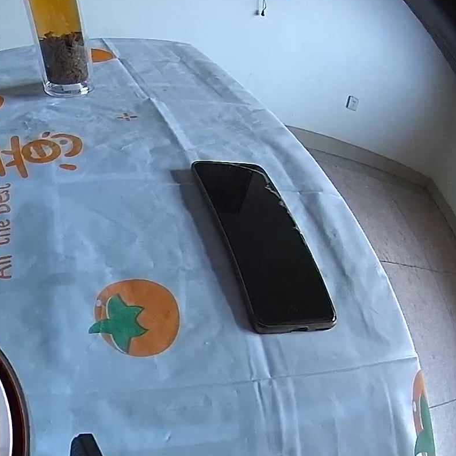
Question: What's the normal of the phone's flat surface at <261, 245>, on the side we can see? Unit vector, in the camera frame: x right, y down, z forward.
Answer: (0.28, -0.69, -0.67)

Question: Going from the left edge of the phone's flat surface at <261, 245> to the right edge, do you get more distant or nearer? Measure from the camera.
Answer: More distant.

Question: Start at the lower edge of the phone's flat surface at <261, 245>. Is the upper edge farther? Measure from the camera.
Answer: Yes.

